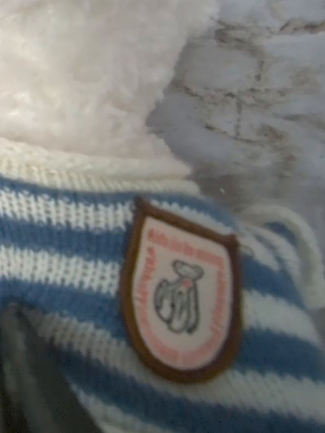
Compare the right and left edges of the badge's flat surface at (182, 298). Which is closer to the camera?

Left.

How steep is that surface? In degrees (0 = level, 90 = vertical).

12 degrees.

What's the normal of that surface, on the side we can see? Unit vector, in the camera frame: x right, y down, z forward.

(0.51, -0.20, -0.84)

